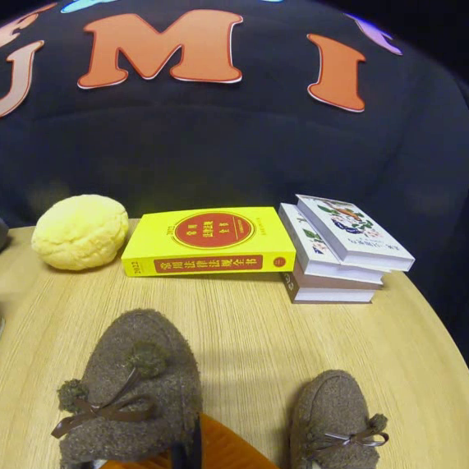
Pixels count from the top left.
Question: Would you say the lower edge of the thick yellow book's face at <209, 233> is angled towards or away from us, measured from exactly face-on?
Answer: towards

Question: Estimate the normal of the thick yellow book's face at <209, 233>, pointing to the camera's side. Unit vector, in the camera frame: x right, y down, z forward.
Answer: [0.00, -0.86, -0.51]

